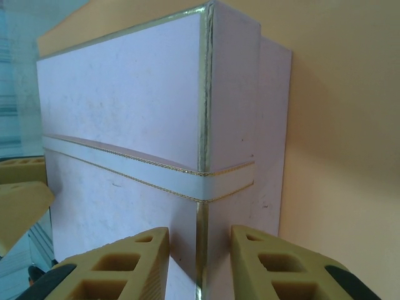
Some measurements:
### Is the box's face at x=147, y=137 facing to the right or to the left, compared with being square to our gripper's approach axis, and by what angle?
To the left by 41°.

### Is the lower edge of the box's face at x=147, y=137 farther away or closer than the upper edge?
Farther away.

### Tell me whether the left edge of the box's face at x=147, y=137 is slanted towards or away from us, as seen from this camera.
Away from us.

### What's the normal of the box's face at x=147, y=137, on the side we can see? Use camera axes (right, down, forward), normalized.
[-0.65, 0.13, -0.75]

